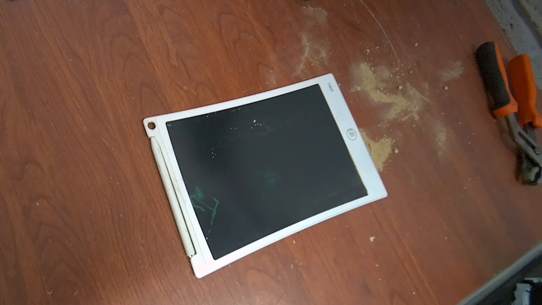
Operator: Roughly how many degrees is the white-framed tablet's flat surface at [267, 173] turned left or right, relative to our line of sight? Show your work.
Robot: Normal (right, down, forward): x=0.51, y=-0.36, z=-0.78
Result: 32° right
